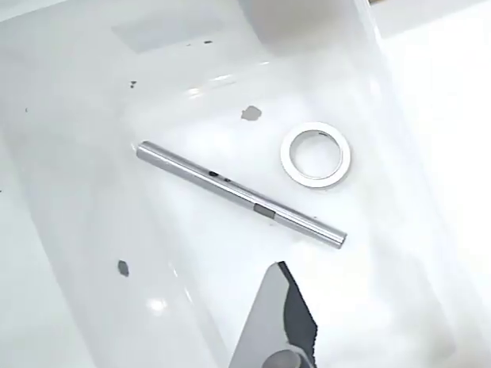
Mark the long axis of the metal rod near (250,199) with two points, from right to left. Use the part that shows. (343,242) and (137,146)
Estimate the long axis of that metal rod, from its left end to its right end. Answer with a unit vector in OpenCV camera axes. x=0.84, y=0.45, z=-0.30
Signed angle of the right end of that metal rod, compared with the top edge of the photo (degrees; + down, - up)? 25
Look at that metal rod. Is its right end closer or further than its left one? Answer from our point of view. Closer.
